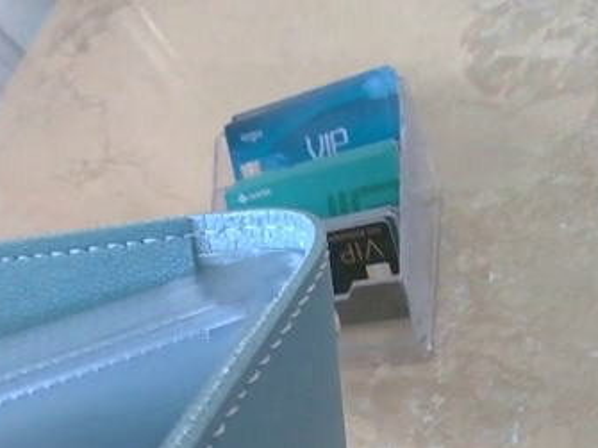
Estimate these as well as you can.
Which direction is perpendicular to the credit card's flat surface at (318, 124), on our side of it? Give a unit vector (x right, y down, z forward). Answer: x=-0.38, y=0.08, z=-0.92
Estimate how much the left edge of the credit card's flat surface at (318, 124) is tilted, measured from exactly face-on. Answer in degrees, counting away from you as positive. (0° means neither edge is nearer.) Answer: 21
